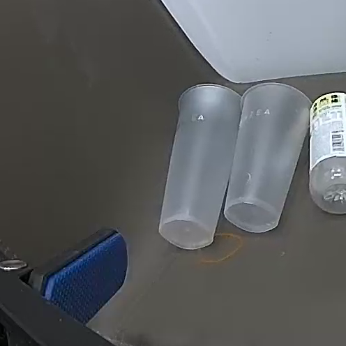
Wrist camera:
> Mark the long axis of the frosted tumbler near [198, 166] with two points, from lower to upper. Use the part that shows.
[186, 249] and [211, 84]
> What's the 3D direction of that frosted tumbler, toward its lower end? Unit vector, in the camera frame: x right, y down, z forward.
(-0.15, 0.82, -0.54)
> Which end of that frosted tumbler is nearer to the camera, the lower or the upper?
Lower.
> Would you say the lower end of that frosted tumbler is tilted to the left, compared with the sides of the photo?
Yes.
